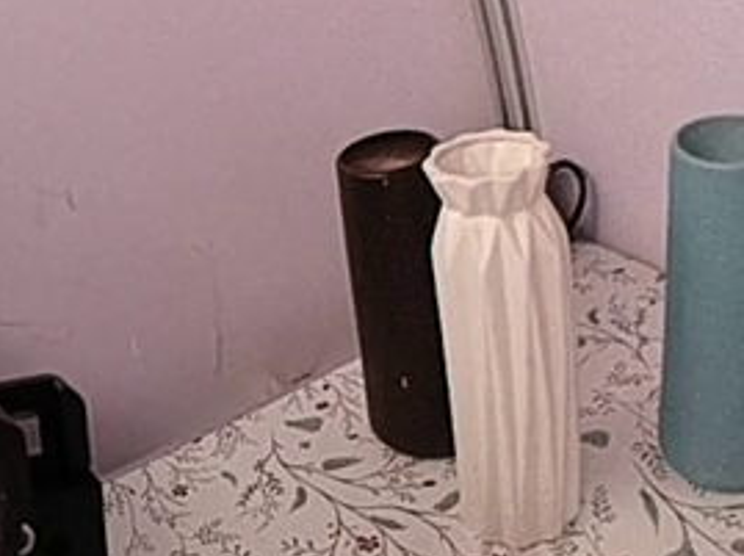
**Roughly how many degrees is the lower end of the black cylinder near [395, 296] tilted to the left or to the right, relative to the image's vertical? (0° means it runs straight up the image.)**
6 deg to the right

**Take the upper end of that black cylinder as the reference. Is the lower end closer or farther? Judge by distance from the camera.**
farther

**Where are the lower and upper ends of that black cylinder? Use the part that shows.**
[407, 459] and [372, 133]

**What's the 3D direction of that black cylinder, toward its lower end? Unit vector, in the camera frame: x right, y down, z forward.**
(0.11, 0.89, 0.44)

